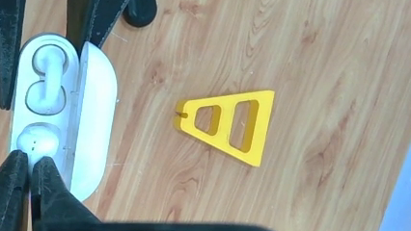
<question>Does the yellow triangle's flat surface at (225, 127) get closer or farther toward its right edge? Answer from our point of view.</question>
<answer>farther</answer>
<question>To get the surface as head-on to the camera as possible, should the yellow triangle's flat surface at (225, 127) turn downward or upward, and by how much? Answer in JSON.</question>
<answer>{"turn": "up", "degrees": 10}</answer>
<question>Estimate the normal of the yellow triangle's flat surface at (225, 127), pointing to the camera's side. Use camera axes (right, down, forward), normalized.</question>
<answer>(0.60, 0.11, -0.79)</answer>
